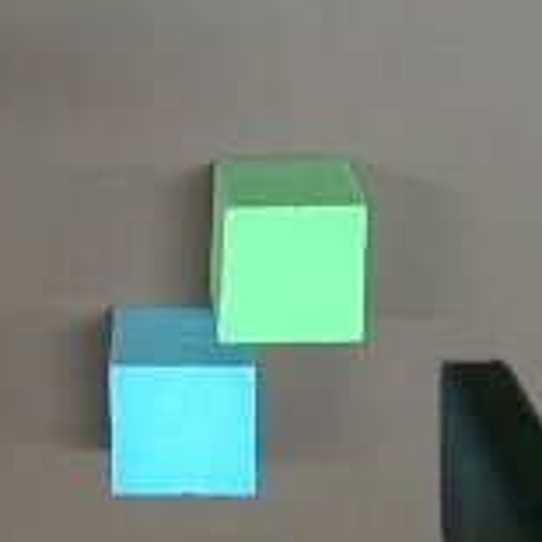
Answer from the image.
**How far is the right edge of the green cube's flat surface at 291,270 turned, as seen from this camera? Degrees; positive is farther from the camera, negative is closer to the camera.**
6

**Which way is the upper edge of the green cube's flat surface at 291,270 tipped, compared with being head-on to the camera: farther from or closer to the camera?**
closer

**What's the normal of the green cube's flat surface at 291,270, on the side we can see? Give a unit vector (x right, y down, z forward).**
x=0.09, y=0.36, z=-0.93

